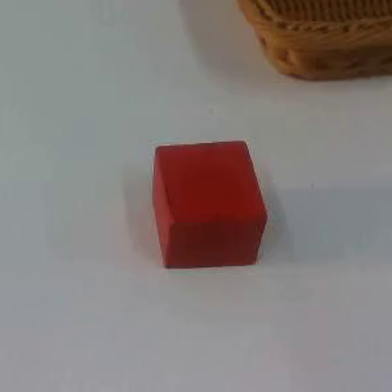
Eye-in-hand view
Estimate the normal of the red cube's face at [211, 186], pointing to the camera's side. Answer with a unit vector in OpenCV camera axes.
x=0.06, y=-0.58, z=-0.81

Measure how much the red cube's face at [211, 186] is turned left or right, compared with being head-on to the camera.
5° right.

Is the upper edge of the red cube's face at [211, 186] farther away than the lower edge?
Yes.

